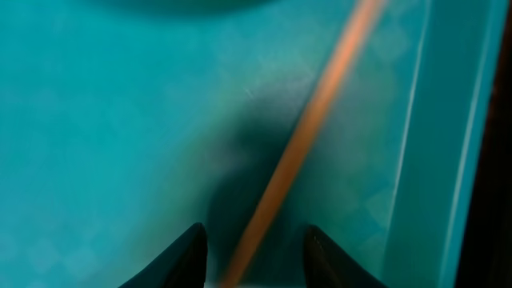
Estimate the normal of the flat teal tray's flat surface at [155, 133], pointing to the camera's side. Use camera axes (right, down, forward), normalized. (-0.07, 0.01, -1.00)
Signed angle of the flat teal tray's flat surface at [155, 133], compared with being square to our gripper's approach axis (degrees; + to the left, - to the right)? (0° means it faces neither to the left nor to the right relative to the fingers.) 4
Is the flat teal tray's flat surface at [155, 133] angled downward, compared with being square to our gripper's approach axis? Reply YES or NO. NO
